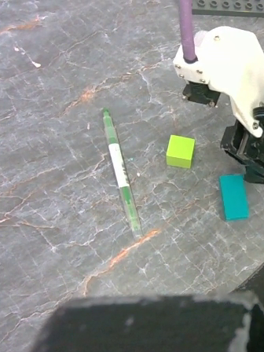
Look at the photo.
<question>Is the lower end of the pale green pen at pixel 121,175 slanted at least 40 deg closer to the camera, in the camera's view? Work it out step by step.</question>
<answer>Ends: lower 138,238; upper 104,108
Axis, upper to lower (right, down, forward): (0.21, 0.92, -0.34)
Result: No.</answer>
